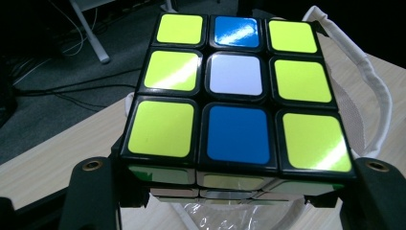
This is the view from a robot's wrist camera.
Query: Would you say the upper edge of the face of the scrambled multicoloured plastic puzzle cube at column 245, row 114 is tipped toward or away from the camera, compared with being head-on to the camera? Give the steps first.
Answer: Normal (right, down, forward): x=0.00, y=-0.48, z=-0.88
Result: away
